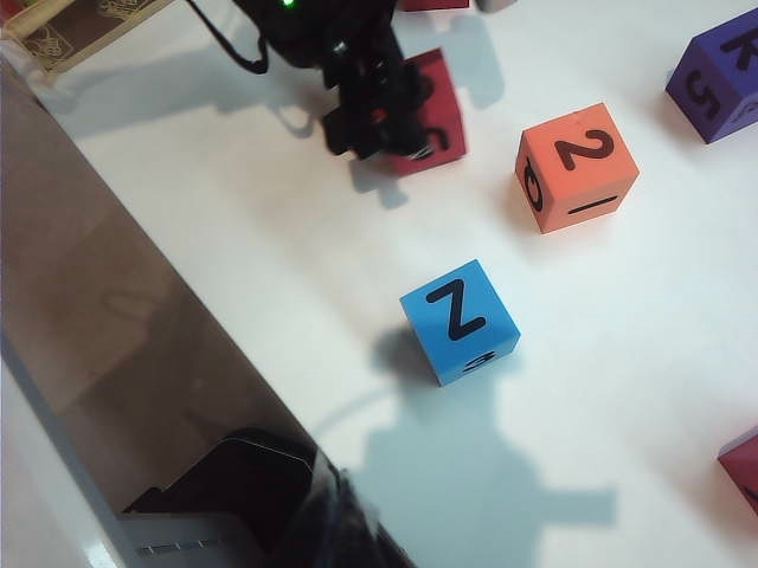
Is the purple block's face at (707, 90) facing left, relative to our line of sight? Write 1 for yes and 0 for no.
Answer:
1
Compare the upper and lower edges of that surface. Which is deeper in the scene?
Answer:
lower
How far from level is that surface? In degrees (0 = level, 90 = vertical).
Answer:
90°
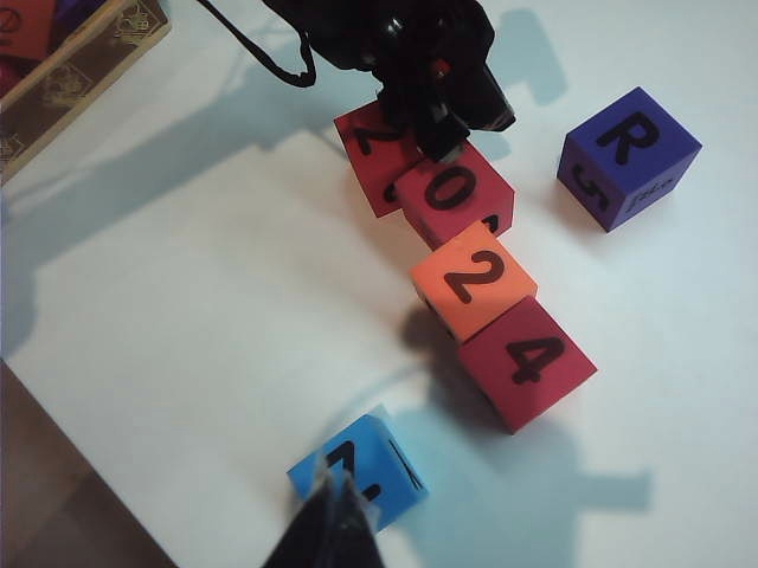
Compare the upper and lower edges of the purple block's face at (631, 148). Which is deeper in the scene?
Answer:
upper
